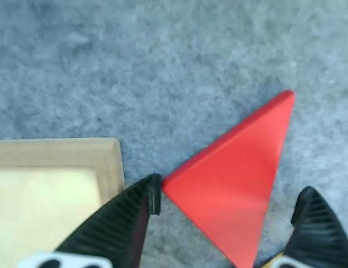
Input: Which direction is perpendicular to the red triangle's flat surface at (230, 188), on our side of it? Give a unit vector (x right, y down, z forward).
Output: (-0.04, 0.35, -0.94)
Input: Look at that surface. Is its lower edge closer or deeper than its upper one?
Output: Deeper.
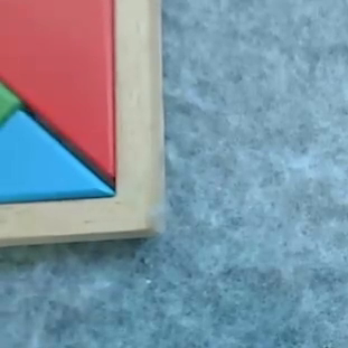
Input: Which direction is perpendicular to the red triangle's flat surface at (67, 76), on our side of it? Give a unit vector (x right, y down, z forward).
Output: (-0.31, -0.31, -0.90)
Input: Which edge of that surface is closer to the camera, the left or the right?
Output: The right edge.
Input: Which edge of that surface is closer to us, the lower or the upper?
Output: The lower edge.
